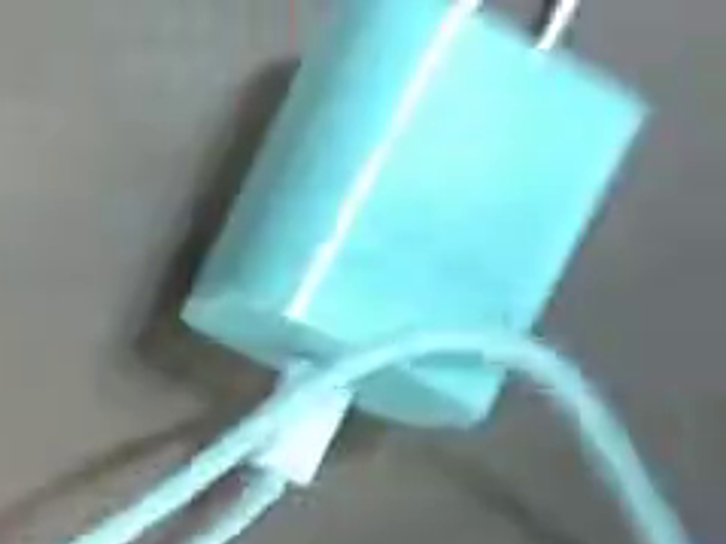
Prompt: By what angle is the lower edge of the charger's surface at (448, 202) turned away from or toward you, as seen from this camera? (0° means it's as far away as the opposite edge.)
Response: 10° toward me

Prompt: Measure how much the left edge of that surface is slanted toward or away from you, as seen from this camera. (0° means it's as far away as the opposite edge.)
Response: 37° toward me

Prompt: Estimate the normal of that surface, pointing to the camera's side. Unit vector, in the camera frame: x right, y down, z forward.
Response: [0.55, -0.11, -0.83]

